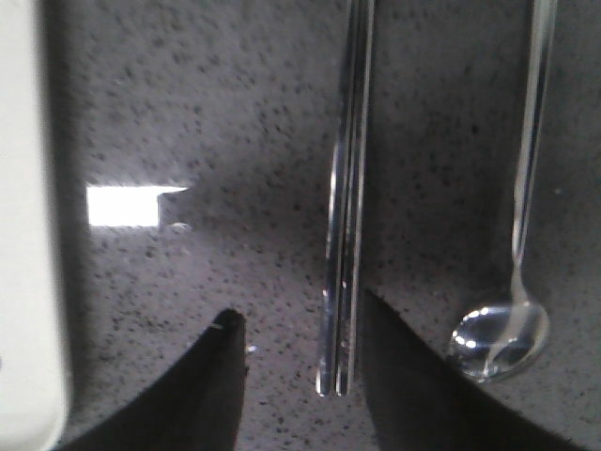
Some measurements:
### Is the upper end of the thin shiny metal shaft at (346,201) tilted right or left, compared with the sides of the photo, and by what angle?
4 degrees right

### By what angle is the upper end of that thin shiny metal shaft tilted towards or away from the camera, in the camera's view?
14 degrees towards

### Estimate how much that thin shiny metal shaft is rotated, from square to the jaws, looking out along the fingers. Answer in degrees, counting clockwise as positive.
4

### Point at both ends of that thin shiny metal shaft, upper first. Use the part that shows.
(360,0) and (333,396)

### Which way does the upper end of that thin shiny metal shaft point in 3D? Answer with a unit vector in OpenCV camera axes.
[0.04, -0.96, -0.27]

